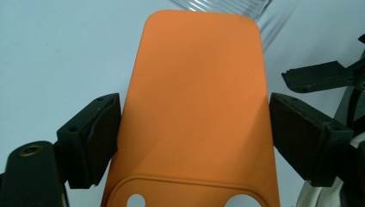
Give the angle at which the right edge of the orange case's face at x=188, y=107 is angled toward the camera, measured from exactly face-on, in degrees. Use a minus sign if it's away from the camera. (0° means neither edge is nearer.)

-4

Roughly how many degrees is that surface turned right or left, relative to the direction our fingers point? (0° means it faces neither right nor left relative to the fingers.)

Right by 2°.

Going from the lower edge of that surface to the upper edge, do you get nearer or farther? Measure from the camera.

Farther.

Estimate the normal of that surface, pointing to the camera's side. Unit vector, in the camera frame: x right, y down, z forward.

(0.03, -0.39, -0.92)

